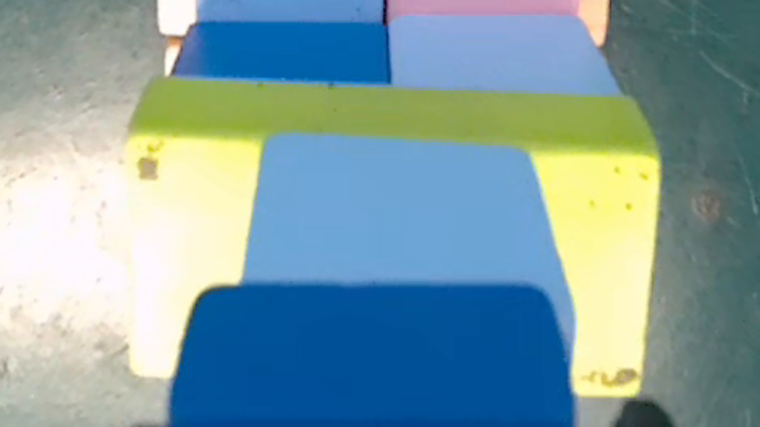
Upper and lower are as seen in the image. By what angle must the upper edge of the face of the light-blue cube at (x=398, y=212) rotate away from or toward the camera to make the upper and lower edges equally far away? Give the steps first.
Normal (right, down, forward): [0.06, -0.90, -0.43]
Result: turn it toward the camera by 65°

